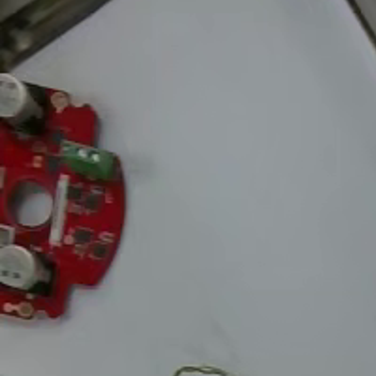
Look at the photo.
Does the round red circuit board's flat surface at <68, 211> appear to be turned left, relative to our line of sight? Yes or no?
yes

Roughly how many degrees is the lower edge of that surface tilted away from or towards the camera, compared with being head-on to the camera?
towards the camera by 13 degrees

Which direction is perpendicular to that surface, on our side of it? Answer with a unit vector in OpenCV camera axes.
x=-0.24, y=-0.25, z=-0.94

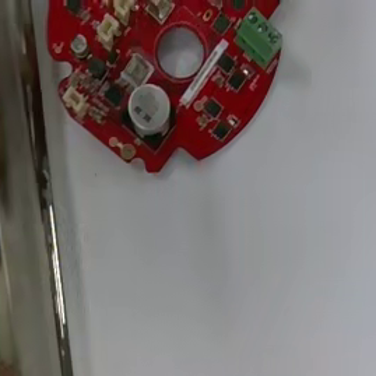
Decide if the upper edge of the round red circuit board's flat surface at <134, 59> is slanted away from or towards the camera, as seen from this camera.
away from the camera

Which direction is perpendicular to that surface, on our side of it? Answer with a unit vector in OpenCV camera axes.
x=0.01, y=-0.19, z=-0.98

